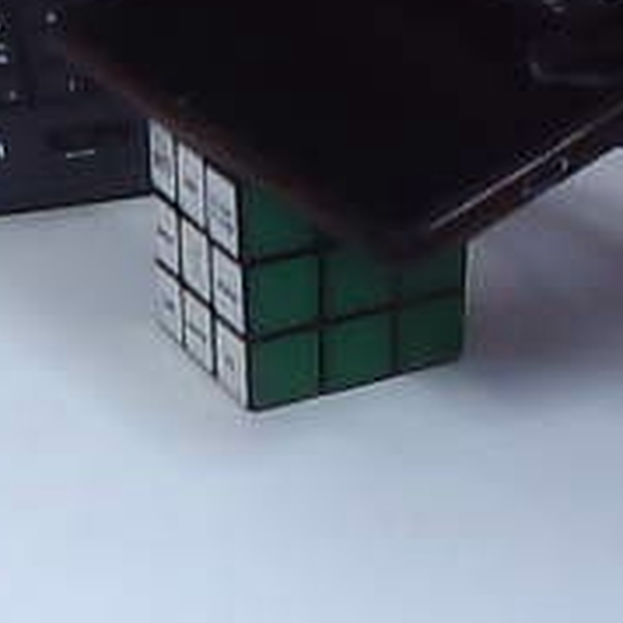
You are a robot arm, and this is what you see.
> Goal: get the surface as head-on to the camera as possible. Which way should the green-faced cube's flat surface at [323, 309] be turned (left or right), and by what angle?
turn it 29 deg left
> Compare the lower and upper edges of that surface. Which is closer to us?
upper
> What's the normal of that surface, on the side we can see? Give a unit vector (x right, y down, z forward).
x=0.45, y=0.36, z=-0.82
